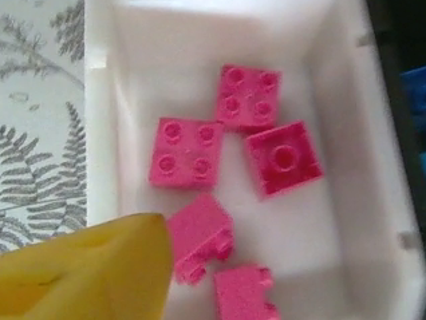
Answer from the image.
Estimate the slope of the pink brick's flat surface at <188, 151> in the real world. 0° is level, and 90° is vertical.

5 deg

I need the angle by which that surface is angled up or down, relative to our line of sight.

up by 17 deg

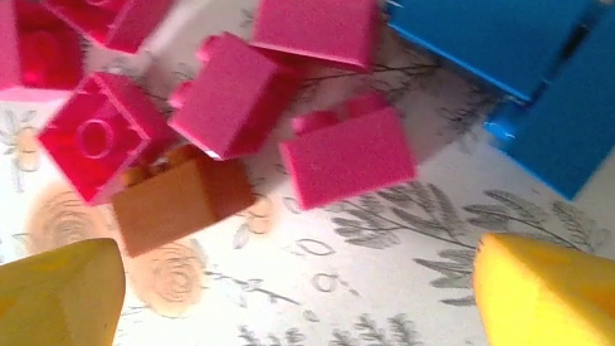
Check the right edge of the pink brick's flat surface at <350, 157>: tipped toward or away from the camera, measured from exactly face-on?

toward

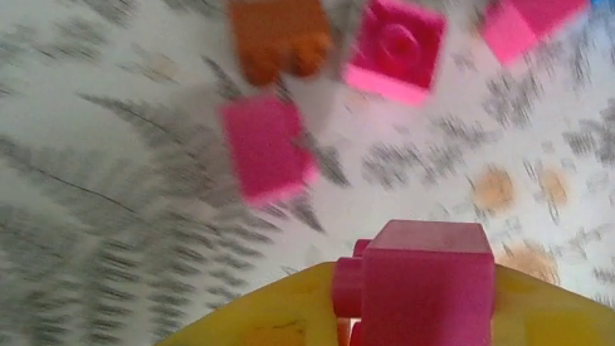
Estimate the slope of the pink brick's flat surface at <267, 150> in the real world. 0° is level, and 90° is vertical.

1 deg

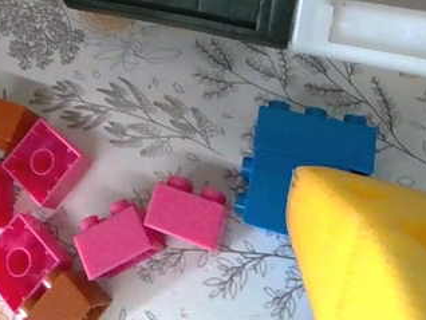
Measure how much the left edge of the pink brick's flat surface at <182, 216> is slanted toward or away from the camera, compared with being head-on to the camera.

away by 9 deg

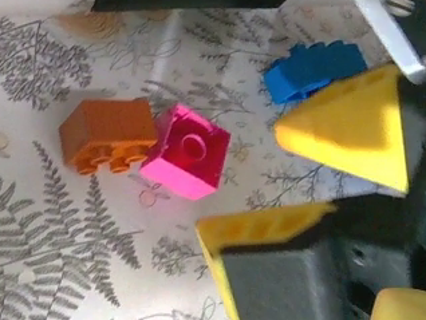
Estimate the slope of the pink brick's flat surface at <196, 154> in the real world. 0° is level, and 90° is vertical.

2 deg

